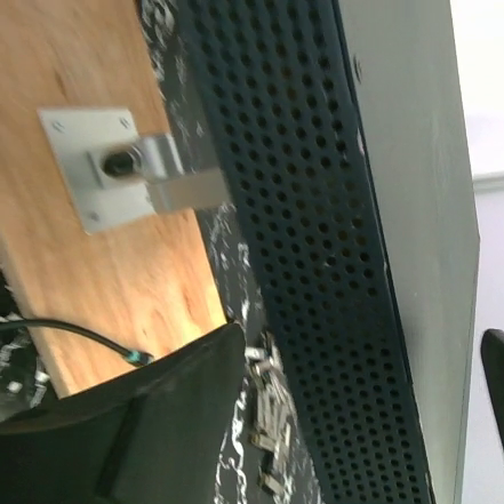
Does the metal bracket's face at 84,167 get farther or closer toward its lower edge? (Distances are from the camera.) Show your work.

Normal (right, down, forward): (0.87, -0.12, -0.48)
Result: Closer.

